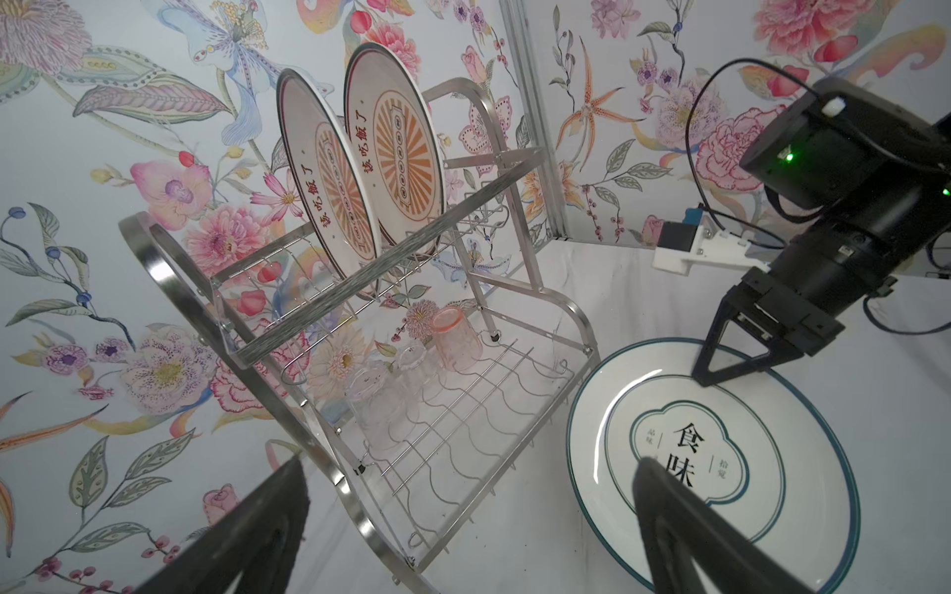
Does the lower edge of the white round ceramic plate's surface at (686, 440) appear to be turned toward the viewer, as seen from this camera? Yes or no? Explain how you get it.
Normal (right, down, forward): [-0.25, -0.57, -0.78]
Result: Yes.

